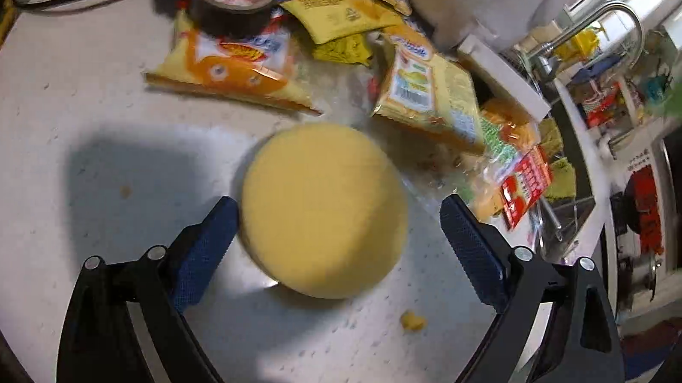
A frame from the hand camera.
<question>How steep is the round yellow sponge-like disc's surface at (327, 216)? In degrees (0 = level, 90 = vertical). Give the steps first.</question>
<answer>Normal (right, down, forward): (0.38, -0.19, -0.91)
Up: (0.45, -0.23, -0.86)
Result: 5 deg</answer>
